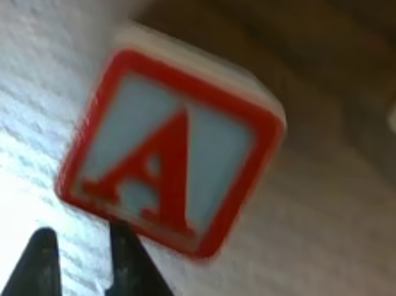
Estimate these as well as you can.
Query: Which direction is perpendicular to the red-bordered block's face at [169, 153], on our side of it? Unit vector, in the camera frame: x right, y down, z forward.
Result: x=0.09, y=0.29, z=-0.95
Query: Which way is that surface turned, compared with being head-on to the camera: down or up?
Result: down
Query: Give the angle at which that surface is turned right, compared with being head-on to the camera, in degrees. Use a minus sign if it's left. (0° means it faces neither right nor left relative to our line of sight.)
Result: 2
